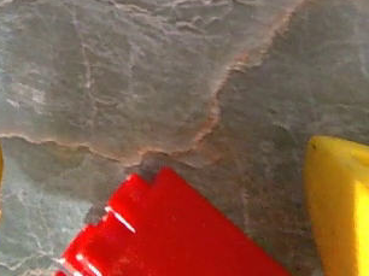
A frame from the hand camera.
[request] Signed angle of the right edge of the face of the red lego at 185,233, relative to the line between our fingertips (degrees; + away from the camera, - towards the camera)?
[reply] 7
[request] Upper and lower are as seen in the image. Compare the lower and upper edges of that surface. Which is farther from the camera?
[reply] Upper
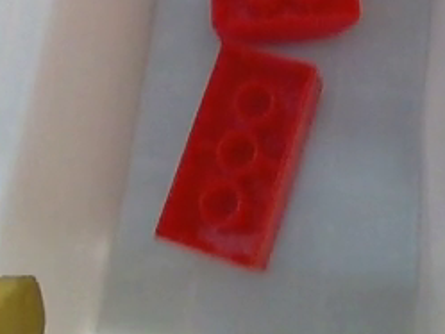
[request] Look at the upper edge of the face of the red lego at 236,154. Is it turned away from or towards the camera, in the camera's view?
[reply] Away
